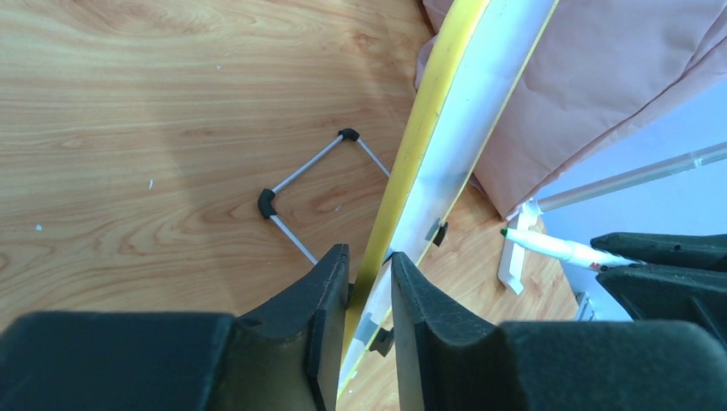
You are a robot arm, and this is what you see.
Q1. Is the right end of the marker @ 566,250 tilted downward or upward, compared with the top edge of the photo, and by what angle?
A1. downward by 14°

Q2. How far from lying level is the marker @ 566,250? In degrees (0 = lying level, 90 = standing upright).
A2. 37°

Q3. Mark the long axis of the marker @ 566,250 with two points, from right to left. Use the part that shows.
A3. 643,270 and 500,233

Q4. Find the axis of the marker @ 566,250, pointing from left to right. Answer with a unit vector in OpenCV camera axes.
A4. (0.97, 0.25, -0.03)

